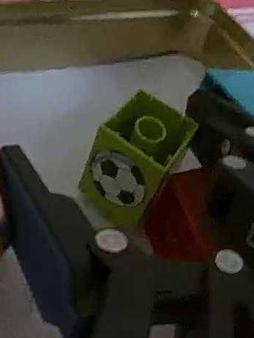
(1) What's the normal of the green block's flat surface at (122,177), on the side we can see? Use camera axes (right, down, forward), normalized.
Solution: [-0.54, 0.49, -0.69]
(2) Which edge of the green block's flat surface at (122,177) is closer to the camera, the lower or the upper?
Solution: Upper
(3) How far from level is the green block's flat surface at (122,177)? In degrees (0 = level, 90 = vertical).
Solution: 89°
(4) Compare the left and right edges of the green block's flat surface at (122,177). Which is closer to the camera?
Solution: Right
